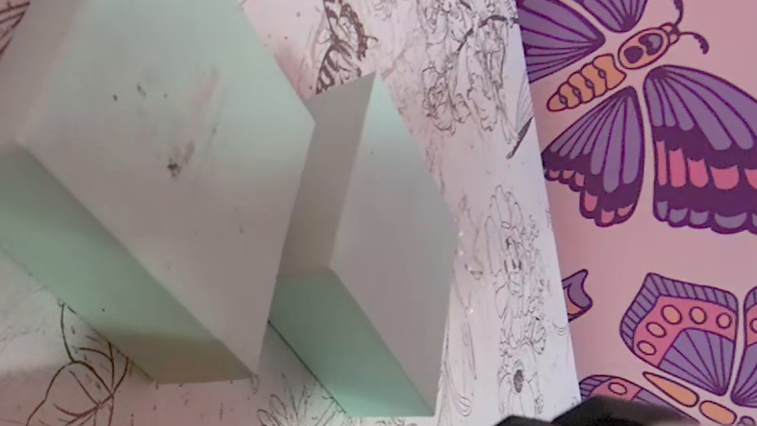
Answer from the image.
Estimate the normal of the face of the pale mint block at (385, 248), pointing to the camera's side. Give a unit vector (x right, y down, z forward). (0.90, -0.19, -0.39)
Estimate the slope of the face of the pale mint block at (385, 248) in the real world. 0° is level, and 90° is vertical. 1°.
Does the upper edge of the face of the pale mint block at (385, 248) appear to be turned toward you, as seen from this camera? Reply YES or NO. NO
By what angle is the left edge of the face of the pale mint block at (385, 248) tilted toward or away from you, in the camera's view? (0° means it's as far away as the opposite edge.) Toward me by 67°.
